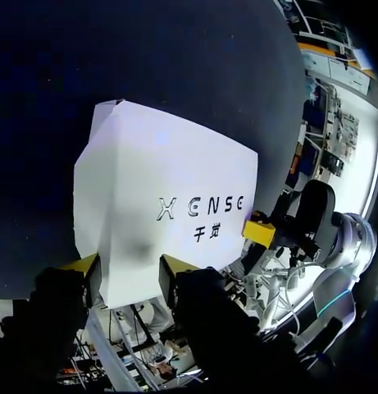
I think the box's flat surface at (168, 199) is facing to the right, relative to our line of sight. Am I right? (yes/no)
yes
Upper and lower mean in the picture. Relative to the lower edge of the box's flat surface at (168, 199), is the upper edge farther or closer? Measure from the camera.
closer
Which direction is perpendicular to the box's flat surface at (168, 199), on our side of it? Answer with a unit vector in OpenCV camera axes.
(0.71, 0.25, -0.66)
